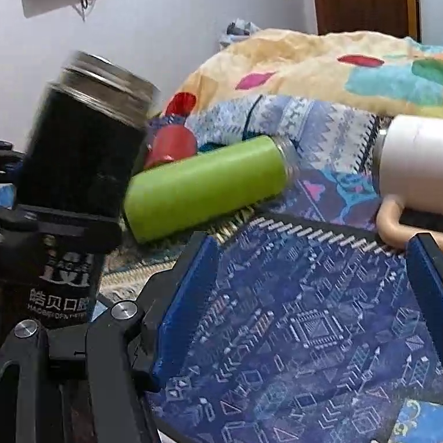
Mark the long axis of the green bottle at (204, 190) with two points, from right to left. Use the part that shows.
(285, 160) and (124, 219)
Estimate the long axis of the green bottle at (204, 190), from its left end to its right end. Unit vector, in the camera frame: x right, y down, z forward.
[0.91, -0.36, 0.18]
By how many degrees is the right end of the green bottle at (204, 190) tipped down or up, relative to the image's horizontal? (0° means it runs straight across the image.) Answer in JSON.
{"direction": "up", "degrees": 20}
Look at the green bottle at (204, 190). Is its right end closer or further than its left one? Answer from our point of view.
further
